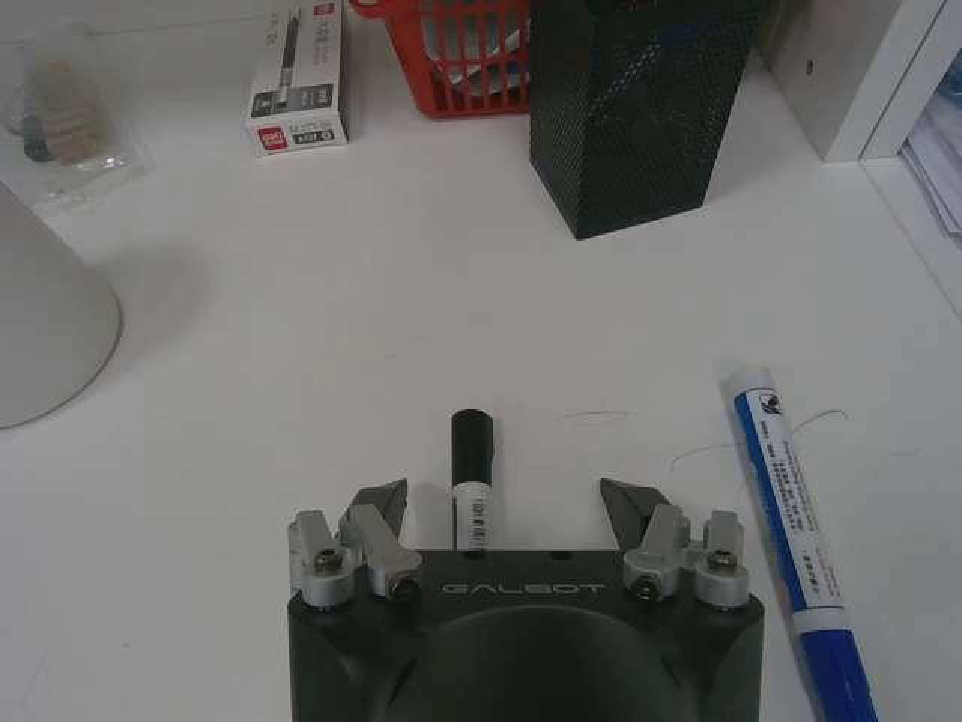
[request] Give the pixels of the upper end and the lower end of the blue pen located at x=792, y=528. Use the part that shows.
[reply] x=746, y=368 and x=849, y=721
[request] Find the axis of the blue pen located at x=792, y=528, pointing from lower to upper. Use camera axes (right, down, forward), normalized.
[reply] x=-0.01, y=-0.84, z=0.54
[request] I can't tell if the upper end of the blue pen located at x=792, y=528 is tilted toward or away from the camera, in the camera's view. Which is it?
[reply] away
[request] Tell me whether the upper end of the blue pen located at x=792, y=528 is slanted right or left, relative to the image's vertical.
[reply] left
